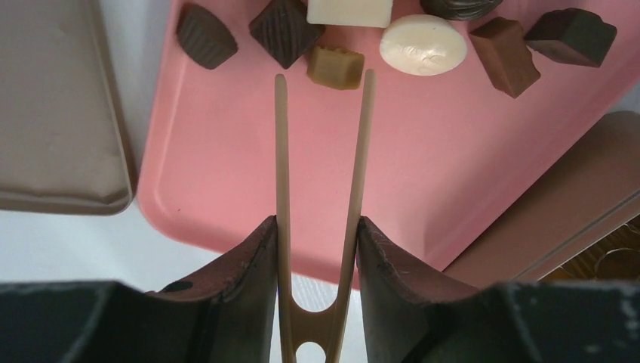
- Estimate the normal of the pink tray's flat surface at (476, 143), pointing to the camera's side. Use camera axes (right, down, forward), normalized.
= (0.00, 0.59, -0.81)
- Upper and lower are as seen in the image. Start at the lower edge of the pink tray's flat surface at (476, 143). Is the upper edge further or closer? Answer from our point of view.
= closer
